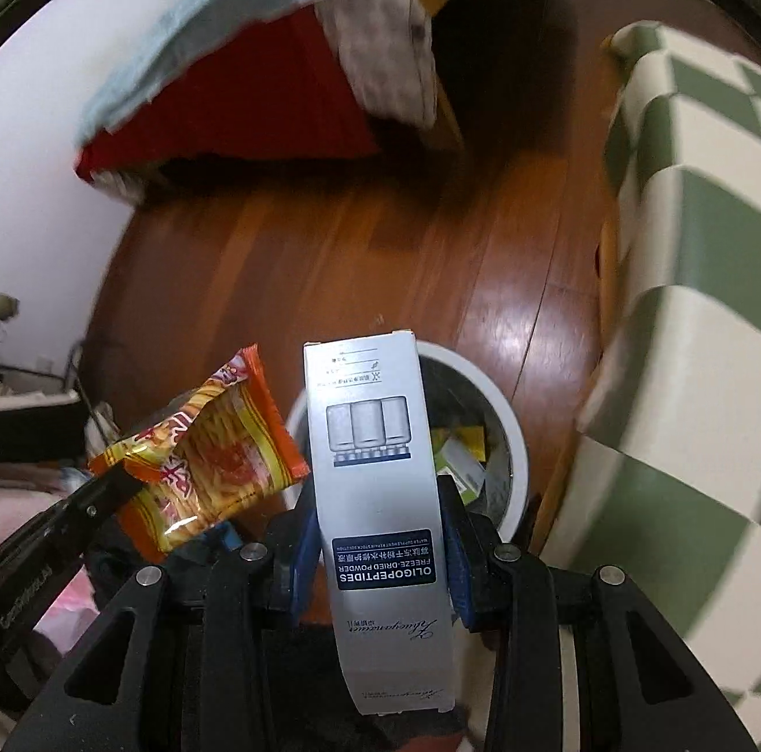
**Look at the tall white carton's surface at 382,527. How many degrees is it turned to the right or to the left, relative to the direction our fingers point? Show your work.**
Normal (right, down, forward): [-0.08, -0.25, -0.97]
Fingers: [0.00, -0.21, 0.98]
Result: 5 degrees to the left

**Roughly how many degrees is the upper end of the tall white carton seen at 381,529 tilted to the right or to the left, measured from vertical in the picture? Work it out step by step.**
Ends: upper 358,335; lower 407,718
Result: 7 degrees to the left

